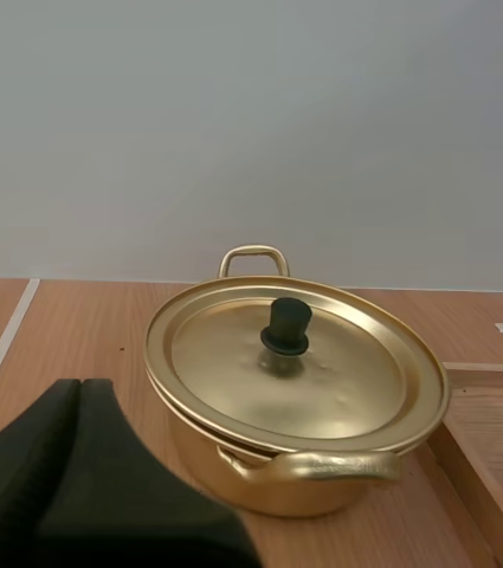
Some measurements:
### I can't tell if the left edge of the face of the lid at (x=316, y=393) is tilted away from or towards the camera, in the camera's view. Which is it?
Towards.

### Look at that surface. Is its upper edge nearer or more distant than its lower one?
More distant.

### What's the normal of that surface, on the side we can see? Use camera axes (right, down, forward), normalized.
[0.10, -0.88, -0.47]

